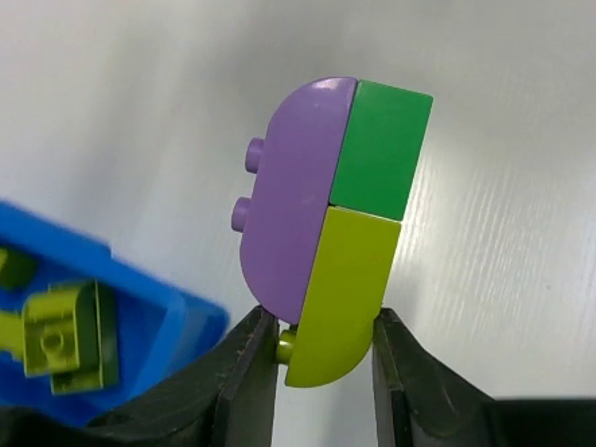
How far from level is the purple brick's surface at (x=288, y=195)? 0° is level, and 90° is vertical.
13°
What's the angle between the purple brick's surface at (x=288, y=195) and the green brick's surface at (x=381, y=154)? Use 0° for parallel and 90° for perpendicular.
5°
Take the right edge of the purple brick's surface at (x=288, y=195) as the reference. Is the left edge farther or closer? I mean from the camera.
farther
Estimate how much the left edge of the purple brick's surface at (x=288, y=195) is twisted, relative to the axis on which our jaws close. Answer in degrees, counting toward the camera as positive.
-3
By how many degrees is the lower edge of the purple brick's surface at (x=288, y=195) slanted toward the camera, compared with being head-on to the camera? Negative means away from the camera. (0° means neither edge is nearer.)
3
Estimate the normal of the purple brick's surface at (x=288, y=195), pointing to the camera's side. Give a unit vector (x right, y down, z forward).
x=-0.15, y=0.00, z=-0.99
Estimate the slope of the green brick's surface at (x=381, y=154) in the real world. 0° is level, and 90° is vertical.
15°
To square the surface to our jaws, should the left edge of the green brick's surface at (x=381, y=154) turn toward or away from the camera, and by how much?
turn it 1° away from the camera
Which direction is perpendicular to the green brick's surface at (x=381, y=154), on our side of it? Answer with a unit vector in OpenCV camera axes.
x=-0.07, y=0.03, z=-1.00
